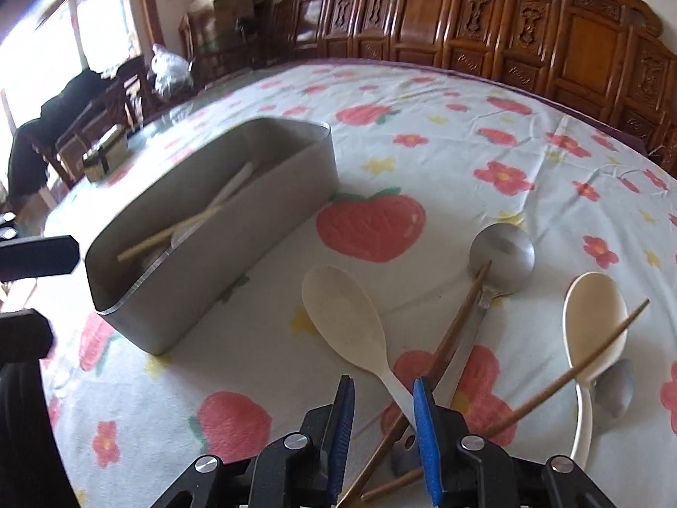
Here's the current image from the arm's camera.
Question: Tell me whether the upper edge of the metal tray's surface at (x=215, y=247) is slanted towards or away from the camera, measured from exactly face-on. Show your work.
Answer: Normal (right, down, forward): [0.75, 0.42, -0.51]
Result: towards

